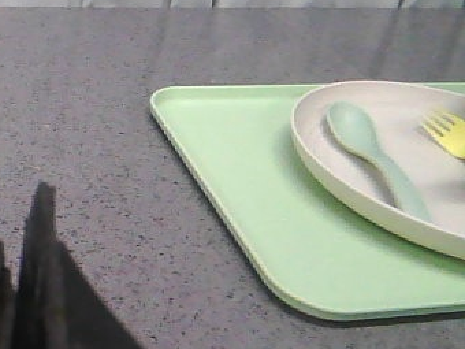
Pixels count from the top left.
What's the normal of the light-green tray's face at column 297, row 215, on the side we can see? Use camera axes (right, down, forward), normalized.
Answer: x=0.21, y=-0.83, z=-0.51
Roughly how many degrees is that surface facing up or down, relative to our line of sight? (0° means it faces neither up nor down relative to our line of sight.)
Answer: Up by 56 deg.
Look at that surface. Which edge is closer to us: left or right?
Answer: Left.
